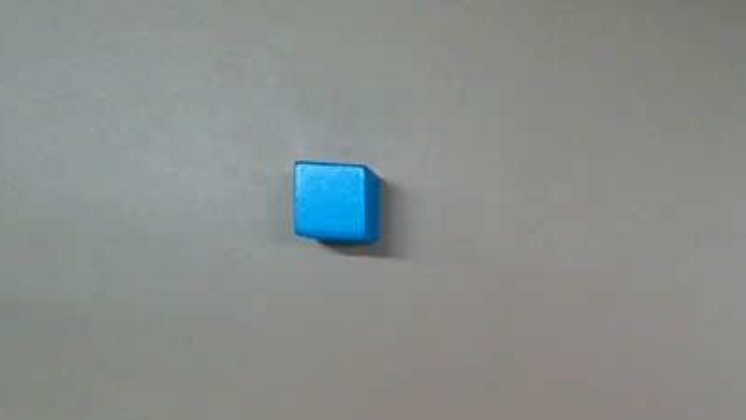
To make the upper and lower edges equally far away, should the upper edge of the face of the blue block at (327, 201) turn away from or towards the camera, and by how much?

Turn it towards the camera by 1°.

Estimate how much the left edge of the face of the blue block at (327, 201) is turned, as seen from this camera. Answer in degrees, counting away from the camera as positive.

13

